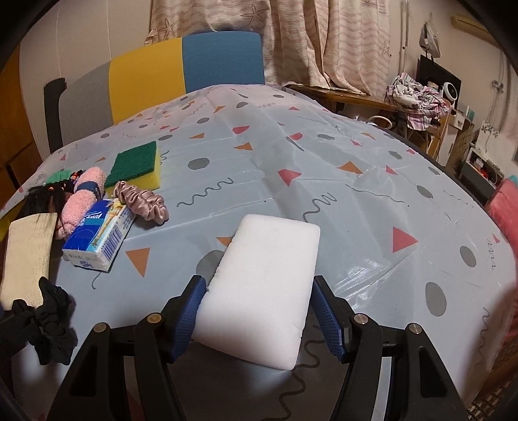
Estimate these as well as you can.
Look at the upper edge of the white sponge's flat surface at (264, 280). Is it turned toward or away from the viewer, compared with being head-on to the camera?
Away from the viewer
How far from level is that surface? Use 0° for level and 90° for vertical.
1 degree
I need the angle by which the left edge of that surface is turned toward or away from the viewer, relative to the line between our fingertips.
Away from the viewer by 3 degrees
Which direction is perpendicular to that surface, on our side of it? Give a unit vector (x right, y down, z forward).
(-0.04, -0.76, -0.65)
